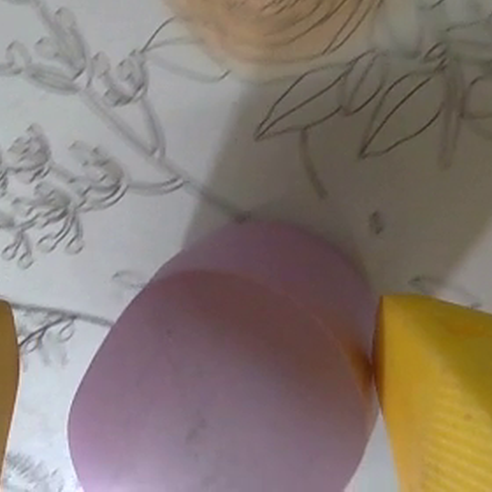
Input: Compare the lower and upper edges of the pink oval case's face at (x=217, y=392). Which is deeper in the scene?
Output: Lower
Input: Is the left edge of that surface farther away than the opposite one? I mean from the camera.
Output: Yes
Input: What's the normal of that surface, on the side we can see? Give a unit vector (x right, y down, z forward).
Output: [-0.27, 0.29, -0.92]
